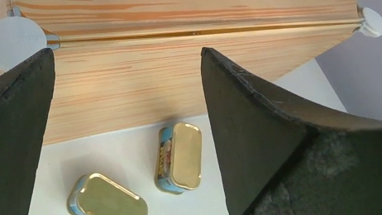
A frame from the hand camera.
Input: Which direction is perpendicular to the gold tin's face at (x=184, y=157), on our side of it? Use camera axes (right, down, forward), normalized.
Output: (0.47, -0.33, -0.82)
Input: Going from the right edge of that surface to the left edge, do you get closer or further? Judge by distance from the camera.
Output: Closer.
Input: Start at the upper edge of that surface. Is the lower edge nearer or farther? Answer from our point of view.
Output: Nearer.
